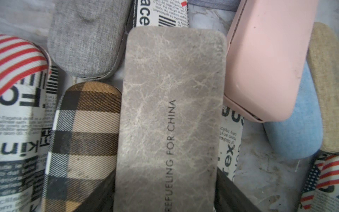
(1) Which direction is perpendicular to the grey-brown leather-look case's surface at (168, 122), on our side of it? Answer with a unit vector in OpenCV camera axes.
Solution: (0.03, 0.00, -1.00)
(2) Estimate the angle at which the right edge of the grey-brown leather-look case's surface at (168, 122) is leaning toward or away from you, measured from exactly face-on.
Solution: Away by 1°.
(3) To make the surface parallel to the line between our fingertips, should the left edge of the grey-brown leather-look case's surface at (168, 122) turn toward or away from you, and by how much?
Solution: Turn it away from me by 1°.
